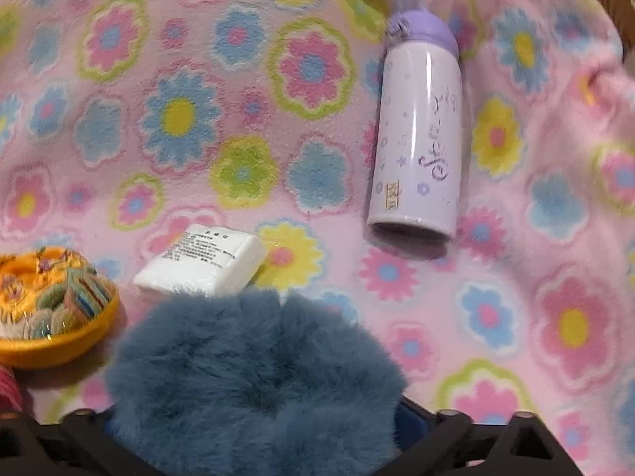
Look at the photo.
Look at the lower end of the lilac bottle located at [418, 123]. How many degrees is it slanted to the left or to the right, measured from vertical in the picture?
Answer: 2° left.
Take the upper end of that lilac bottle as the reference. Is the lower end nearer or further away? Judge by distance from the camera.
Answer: Nearer.
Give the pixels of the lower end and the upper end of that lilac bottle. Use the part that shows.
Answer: [408, 239] and [417, 8]
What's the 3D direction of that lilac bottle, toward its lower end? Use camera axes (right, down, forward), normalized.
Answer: x=-0.16, y=0.98, z=-0.14
